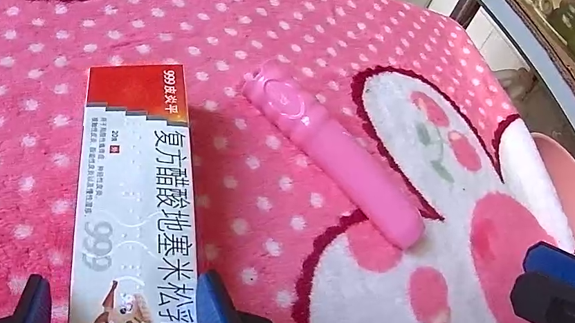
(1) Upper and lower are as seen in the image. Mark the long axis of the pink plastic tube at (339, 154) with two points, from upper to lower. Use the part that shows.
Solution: (254, 73) and (417, 240)
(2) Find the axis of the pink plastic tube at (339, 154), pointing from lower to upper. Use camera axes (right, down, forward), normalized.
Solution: (-0.71, -0.70, 0.07)
